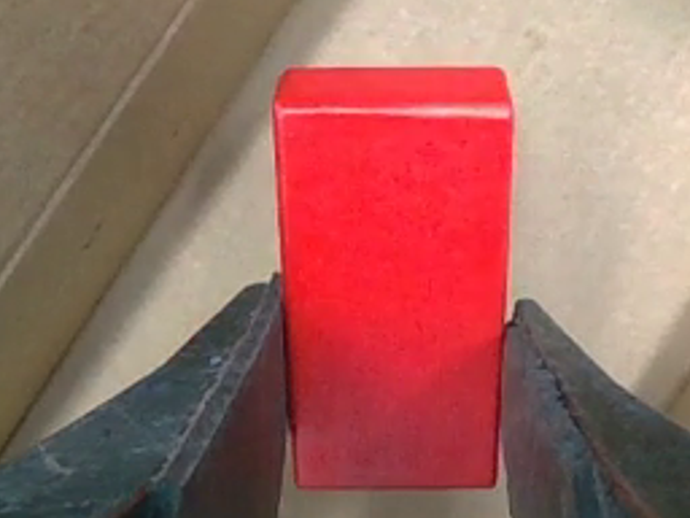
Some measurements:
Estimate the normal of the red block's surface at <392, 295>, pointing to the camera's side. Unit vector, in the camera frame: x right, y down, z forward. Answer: [-0.06, 0.48, -0.88]
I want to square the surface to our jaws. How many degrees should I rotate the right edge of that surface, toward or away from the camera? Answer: 0°
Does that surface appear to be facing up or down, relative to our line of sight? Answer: Down
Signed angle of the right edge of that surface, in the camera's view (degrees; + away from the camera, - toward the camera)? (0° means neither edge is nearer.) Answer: -2
